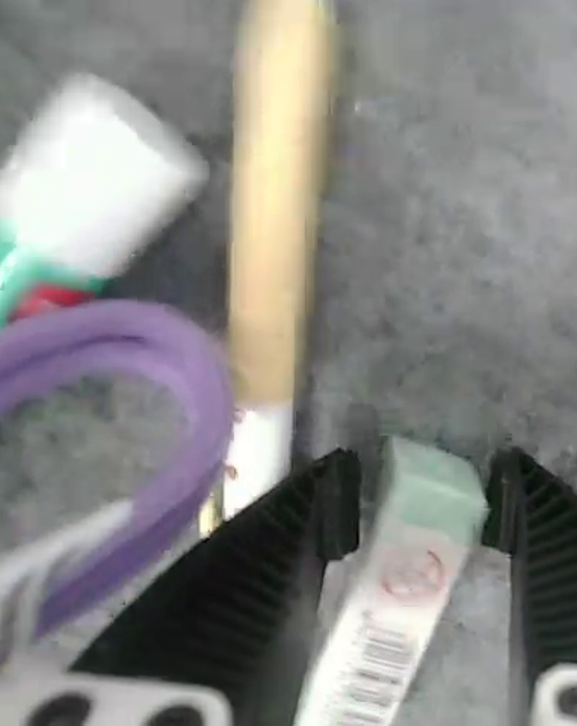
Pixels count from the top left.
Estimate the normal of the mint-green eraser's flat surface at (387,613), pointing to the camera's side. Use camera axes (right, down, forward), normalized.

(-0.13, 0.31, -0.94)

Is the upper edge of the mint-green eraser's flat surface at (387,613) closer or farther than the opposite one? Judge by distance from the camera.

closer

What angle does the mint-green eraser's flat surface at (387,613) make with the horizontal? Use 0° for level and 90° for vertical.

6°

